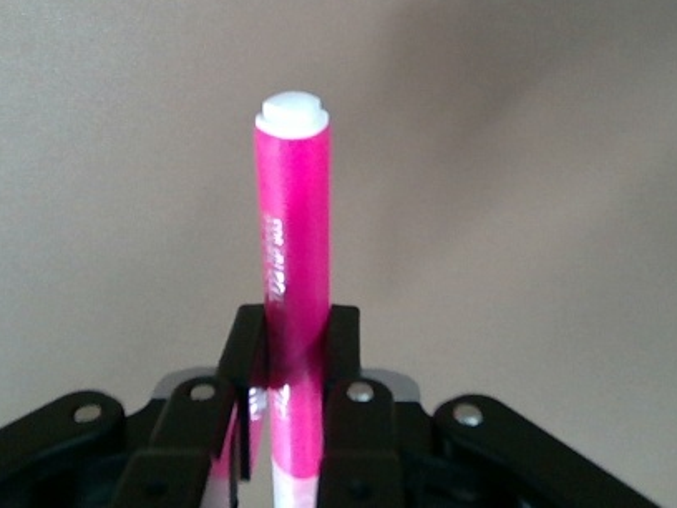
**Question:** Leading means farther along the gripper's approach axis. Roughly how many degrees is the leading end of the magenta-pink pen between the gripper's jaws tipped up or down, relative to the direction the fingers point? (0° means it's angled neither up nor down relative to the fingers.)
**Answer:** 75° down

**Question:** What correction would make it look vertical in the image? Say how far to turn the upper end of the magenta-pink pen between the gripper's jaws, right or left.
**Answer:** turn it 1° right

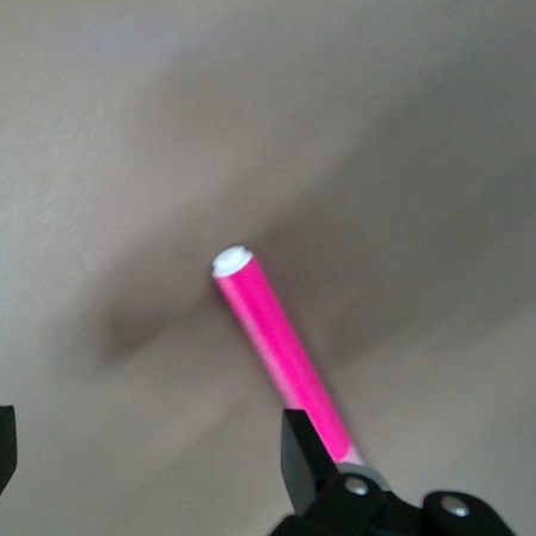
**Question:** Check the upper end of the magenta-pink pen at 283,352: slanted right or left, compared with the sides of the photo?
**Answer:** left

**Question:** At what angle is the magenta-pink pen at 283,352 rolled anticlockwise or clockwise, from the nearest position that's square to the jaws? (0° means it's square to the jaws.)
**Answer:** 30° anticlockwise

